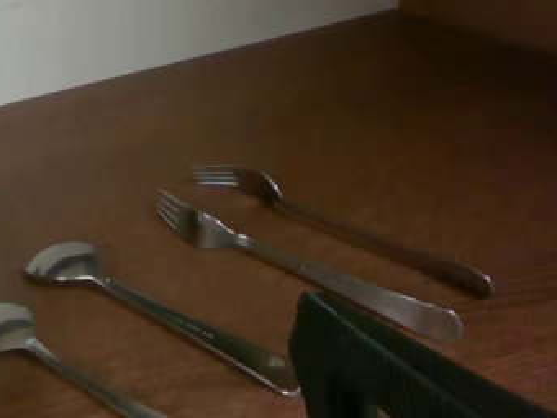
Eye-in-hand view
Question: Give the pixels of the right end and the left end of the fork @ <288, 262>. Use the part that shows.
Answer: <462, 331> and <154, 209>

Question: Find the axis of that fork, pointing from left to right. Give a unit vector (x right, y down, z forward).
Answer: (0.90, 0.29, -0.33)

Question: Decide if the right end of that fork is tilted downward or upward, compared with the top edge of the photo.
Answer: down

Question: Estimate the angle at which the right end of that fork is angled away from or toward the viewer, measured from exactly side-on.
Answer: toward by 18 degrees

